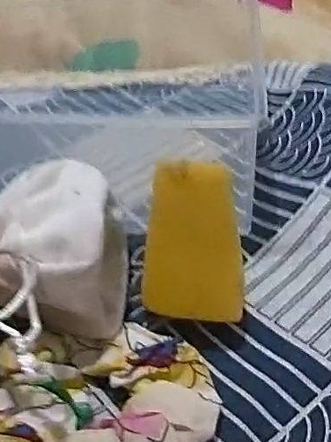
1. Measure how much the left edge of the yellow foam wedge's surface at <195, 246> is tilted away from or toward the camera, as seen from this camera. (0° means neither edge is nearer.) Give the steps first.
Normal (right, down, forward): (0.08, -0.05, -1.00)
Result: 8° toward
